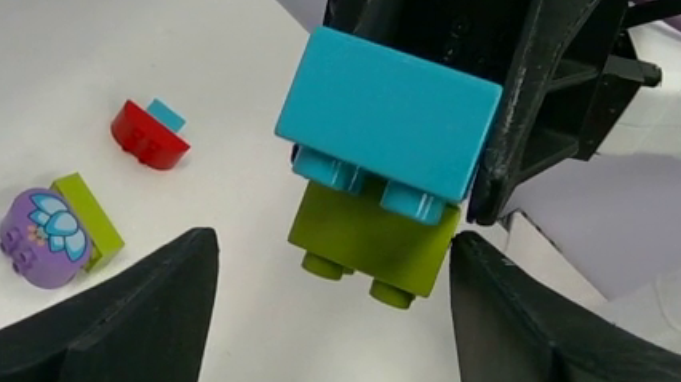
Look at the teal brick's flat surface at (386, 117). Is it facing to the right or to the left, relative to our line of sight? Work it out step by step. Normal (right, down, forward): x=-0.21, y=-0.07, z=-0.97
Result: left
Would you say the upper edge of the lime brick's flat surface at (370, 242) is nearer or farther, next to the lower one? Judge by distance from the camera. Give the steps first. Normal (right, down, forward): x=-0.27, y=0.27, z=-0.93
Result: nearer
